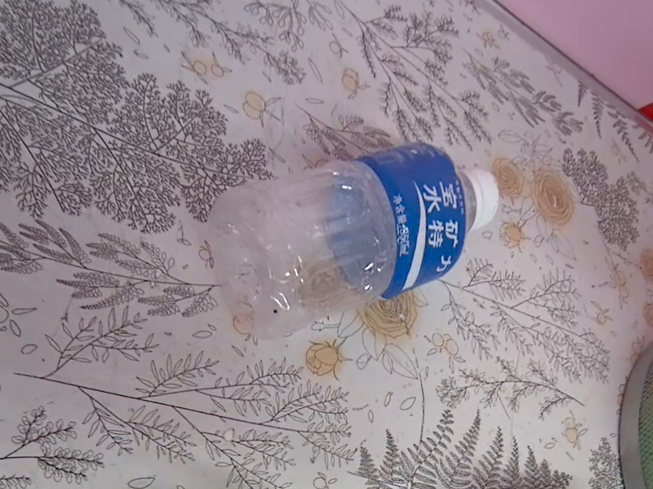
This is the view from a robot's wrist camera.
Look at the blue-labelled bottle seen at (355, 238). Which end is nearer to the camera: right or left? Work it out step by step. Ends: left (223, 297); right (495, 175)
Axis, right to left (right, down, forward): [-0.81, 0.32, -0.49]
Result: the left end
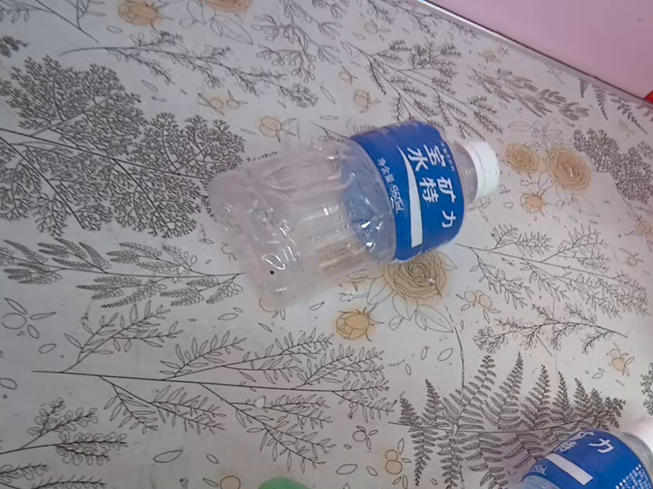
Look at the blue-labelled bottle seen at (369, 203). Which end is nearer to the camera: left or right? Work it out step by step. Ends: left (235, 256); right (495, 153)
Axis, right to left (right, down, forward): [-0.85, 0.39, -0.36]
Result: the left end
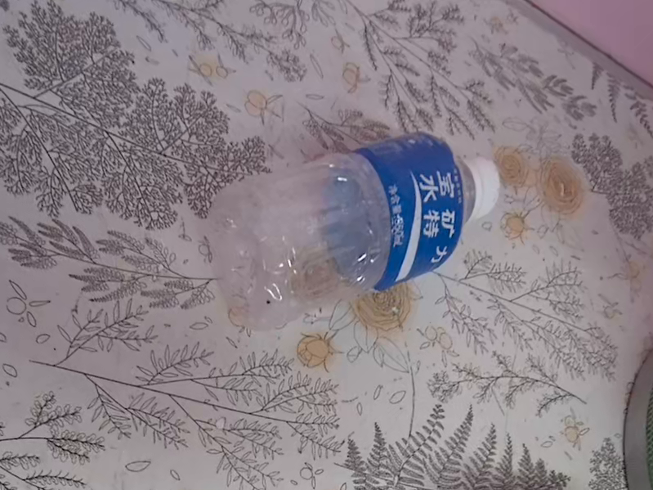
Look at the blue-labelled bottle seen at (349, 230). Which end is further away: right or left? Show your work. Ends: right (495, 160); left (220, 292)
Axis, left to right (right, down, forward): [0.81, -0.32, 0.49]
Result: the right end
